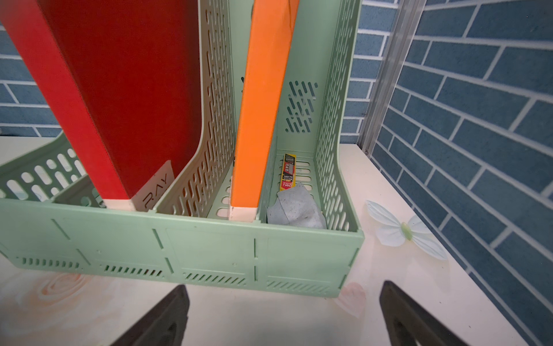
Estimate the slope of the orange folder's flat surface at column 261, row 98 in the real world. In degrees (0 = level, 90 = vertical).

87 degrees.

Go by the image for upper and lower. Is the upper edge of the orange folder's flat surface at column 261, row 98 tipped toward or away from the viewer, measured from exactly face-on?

Toward.

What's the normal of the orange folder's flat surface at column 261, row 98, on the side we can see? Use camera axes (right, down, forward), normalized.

(-0.02, 0.53, -0.85)

